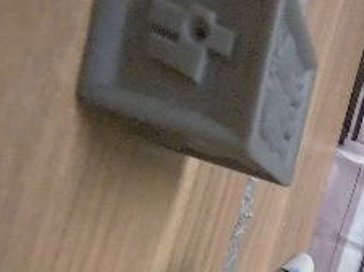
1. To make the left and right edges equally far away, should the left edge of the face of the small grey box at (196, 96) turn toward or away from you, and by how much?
turn it 27° toward me
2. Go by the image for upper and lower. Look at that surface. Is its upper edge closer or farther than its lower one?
farther
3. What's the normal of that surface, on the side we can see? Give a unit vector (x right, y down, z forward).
(-0.47, -0.25, -0.85)
